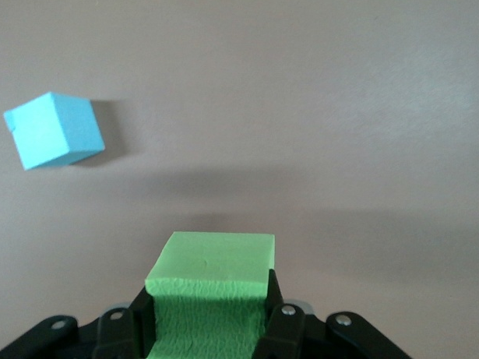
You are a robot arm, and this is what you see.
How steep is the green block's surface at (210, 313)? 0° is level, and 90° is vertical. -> 8°
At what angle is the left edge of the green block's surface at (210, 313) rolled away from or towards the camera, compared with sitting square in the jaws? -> away by 6°
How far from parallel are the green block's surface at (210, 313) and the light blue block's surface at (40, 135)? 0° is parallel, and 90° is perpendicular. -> 7°
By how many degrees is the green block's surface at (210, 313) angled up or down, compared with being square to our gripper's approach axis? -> down by 2°
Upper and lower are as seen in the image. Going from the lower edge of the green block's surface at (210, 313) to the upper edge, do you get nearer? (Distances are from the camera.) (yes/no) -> yes
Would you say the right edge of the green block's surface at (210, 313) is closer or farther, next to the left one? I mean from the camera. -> closer
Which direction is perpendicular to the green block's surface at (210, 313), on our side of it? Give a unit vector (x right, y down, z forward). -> [-0.07, 0.16, -0.98]
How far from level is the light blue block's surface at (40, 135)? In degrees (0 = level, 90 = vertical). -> 1°
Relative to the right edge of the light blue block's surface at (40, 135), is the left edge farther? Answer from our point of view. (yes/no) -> yes
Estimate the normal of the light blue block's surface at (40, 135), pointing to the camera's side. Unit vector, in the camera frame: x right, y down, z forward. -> [-0.19, 0.12, -0.98]
